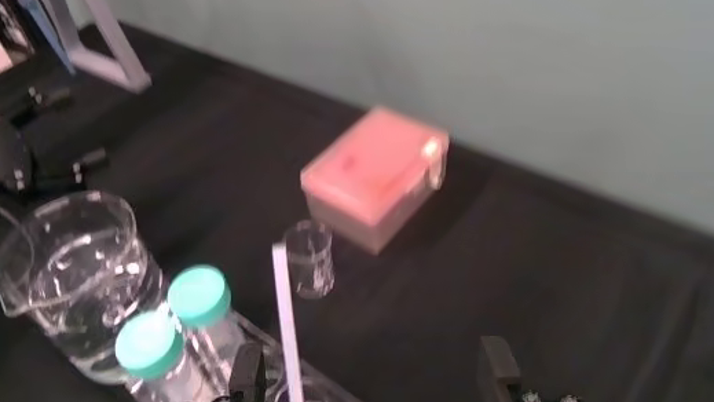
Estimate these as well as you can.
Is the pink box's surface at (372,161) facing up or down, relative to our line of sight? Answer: up
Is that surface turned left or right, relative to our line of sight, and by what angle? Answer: 5° left
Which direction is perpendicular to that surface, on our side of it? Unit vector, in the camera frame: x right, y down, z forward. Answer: x=-0.09, y=-0.66, z=-0.75
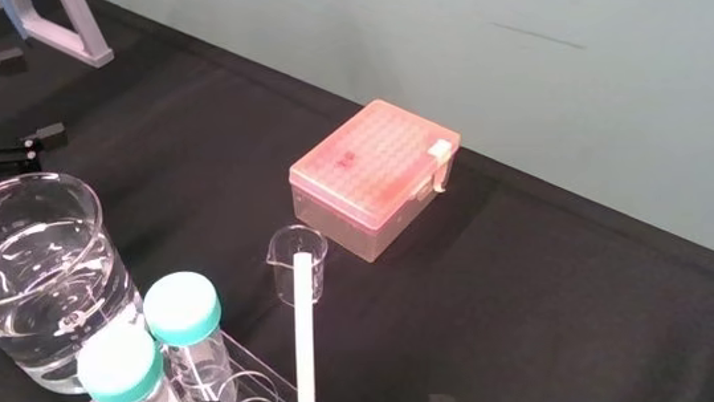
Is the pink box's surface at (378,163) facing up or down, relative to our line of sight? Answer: up
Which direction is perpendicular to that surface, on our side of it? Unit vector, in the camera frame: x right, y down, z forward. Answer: x=0.04, y=-0.68, z=-0.73
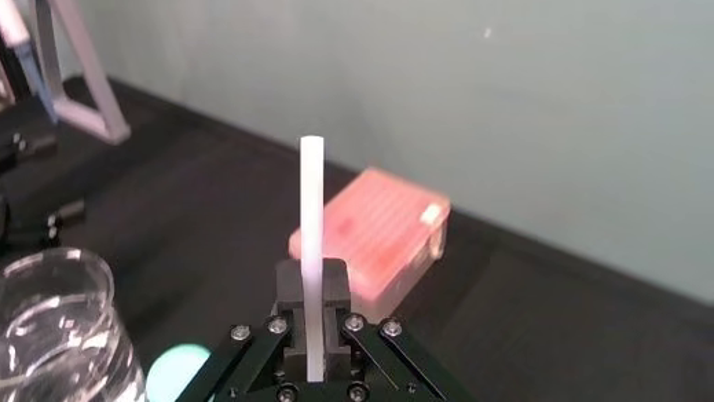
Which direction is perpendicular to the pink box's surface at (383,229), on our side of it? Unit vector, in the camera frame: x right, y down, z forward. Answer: x=-0.02, y=-0.74, z=-0.67
